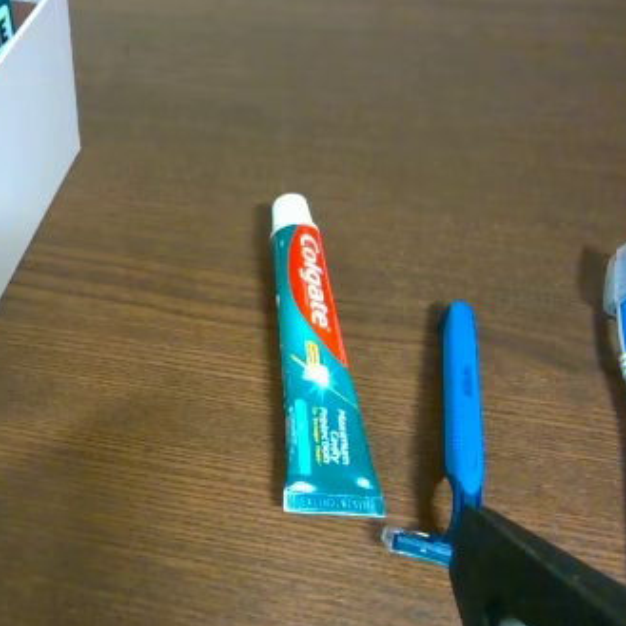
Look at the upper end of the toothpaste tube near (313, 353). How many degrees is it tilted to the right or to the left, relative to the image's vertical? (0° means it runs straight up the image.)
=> 9 degrees left
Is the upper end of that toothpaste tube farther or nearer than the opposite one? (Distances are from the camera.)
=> farther
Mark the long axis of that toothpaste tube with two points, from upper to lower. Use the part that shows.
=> (287, 194) and (341, 519)
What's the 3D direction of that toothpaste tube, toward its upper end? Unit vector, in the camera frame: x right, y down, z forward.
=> x=-0.14, y=-0.84, z=0.52
